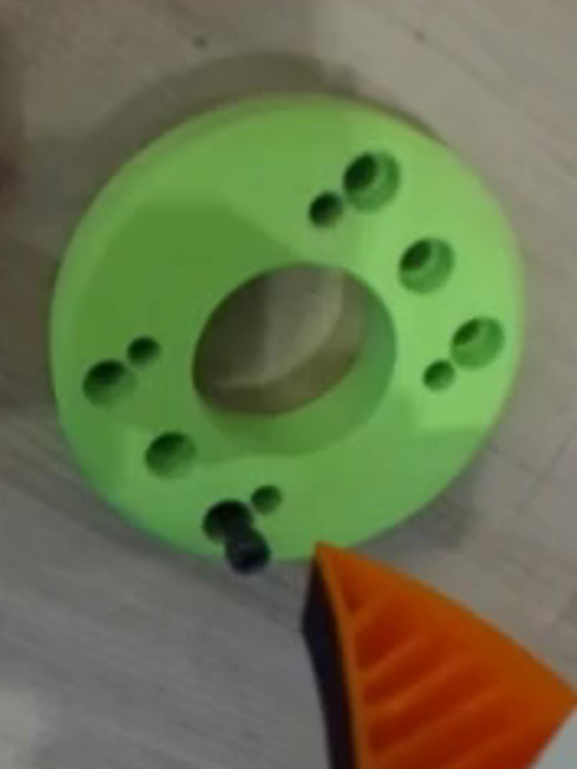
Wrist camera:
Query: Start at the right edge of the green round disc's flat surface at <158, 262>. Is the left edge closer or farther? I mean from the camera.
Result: closer
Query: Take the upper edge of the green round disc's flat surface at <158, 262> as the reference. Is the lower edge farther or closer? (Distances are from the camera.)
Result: farther
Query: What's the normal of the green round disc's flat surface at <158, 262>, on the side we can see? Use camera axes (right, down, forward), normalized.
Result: x=0.23, y=0.39, z=-0.89
